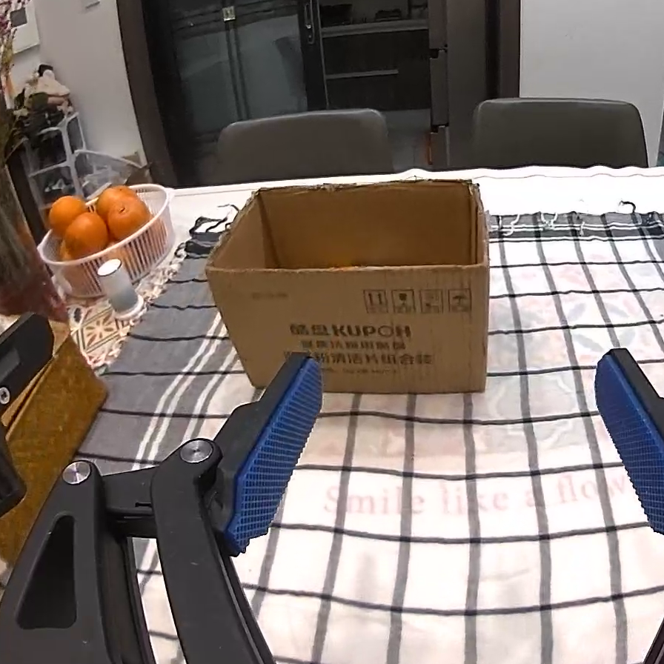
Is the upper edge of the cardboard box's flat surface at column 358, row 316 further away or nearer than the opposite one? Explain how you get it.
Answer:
Normal (right, down, forward): x=-0.20, y=0.71, z=-0.68
Result: nearer
